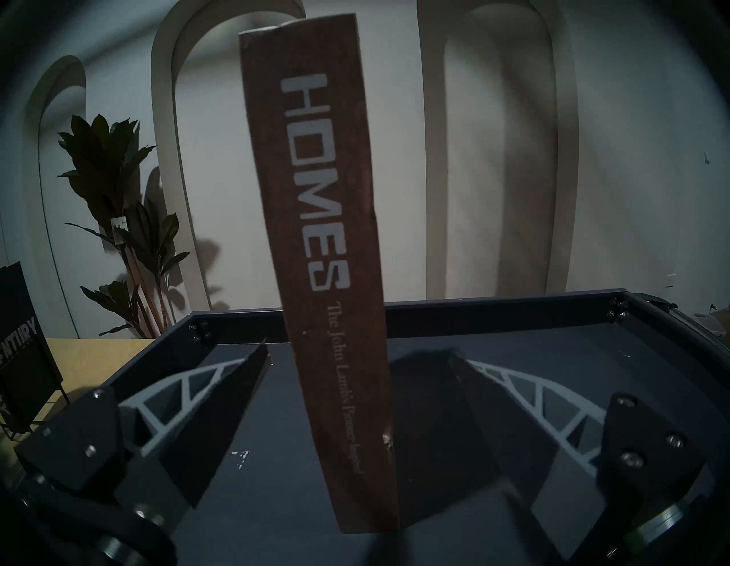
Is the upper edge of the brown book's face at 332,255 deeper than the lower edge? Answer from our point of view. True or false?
false
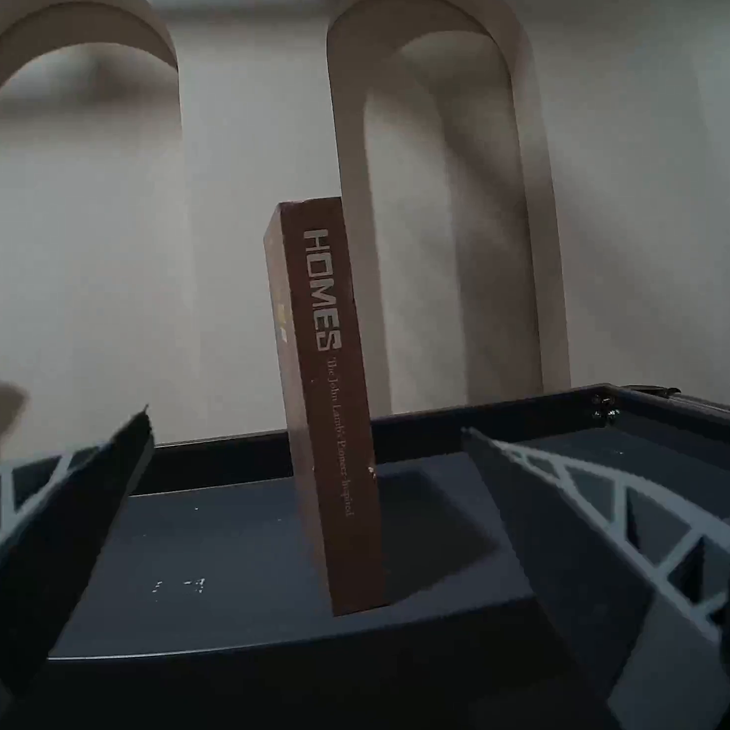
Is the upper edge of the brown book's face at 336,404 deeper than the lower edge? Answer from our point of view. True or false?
false
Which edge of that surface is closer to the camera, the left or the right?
left
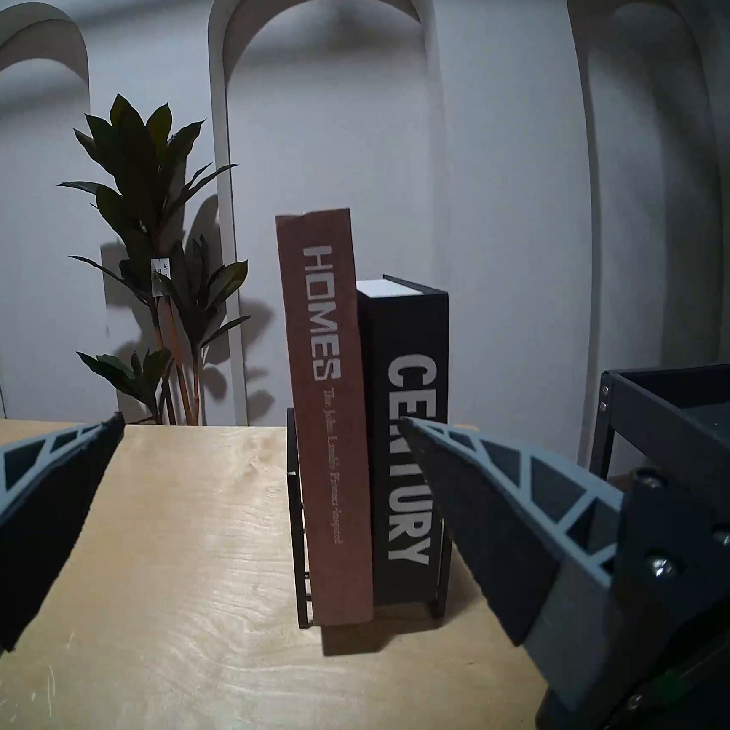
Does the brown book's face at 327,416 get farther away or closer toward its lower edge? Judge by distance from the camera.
farther away
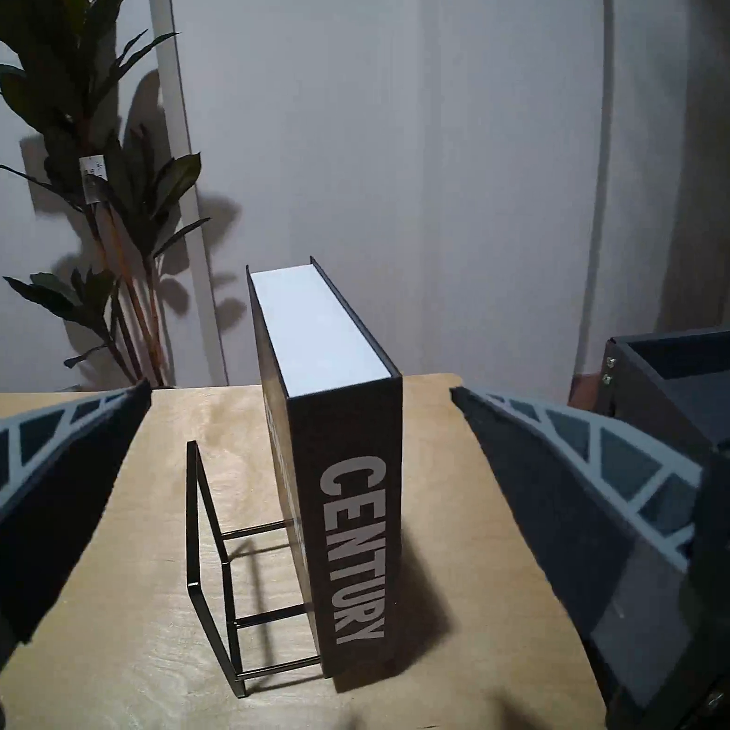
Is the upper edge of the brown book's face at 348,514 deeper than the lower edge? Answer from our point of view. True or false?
false
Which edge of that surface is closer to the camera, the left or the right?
left
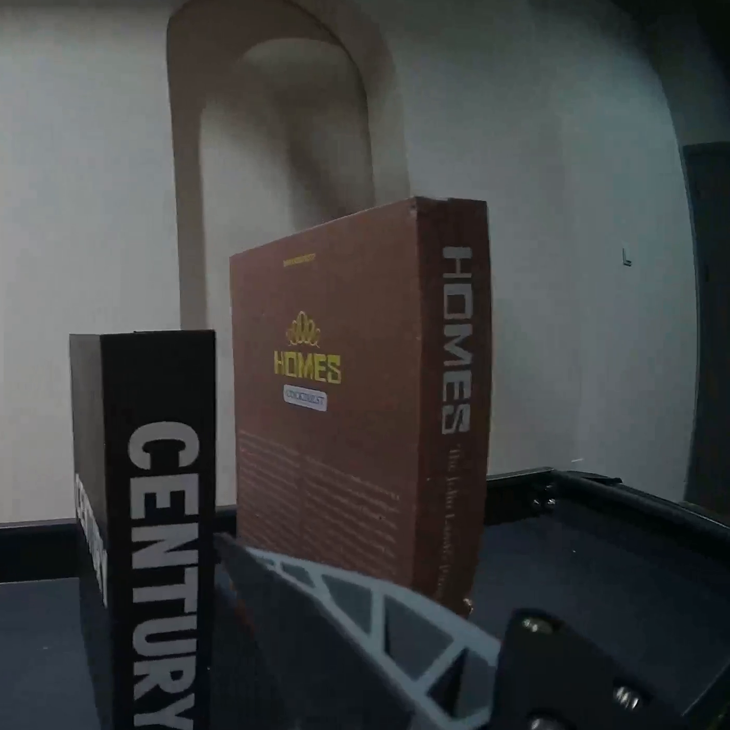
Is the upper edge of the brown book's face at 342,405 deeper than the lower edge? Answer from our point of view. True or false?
false
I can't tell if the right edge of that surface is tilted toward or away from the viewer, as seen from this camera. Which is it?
toward
